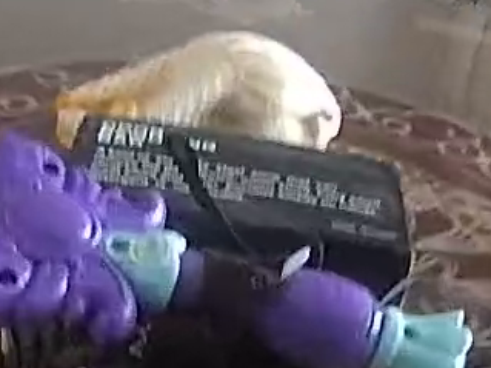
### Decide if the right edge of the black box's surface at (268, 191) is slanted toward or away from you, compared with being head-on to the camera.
away from me

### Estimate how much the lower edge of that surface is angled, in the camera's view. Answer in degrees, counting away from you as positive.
-60

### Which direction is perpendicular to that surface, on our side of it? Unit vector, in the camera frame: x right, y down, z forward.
x=0.17, y=-0.86, z=-0.48

